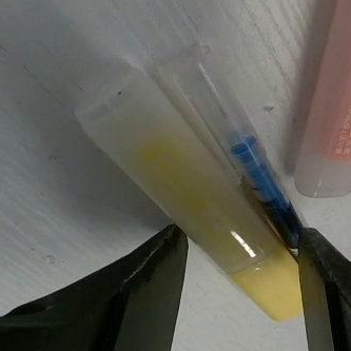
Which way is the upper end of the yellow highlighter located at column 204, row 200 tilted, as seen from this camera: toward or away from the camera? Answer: Toward the camera.
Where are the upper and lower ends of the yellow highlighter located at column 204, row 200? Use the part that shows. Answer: column 104, row 86 and column 302, row 310
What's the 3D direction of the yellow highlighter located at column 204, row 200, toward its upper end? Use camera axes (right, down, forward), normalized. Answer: [-0.60, -0.68, -0.42]
